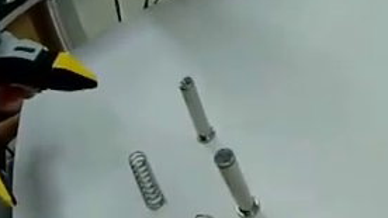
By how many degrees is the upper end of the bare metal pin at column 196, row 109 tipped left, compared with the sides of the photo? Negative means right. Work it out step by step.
Ends: upper column 184, row 77; lower column 208, row 141
Result: 21
